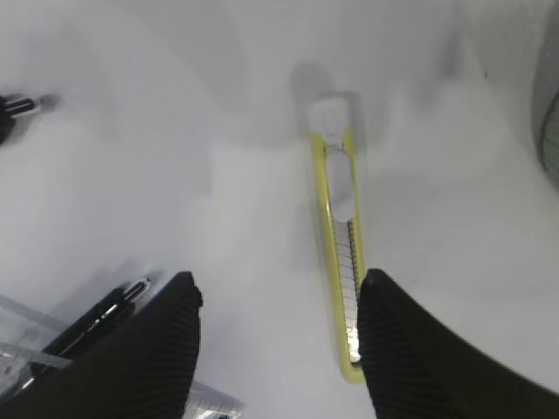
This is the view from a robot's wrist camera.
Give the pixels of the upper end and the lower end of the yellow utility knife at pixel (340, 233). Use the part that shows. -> (330, 95) and (352, 382)
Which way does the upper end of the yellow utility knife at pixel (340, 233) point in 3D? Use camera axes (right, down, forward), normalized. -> [-0.12, -0.92, -0.38]
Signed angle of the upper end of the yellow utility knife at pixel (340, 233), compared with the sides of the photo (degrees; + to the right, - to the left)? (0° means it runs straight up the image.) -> -4
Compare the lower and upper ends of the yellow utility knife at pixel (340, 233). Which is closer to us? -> Upper.
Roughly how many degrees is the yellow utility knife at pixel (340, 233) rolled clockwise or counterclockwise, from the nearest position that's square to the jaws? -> CCW by 7 degrees.
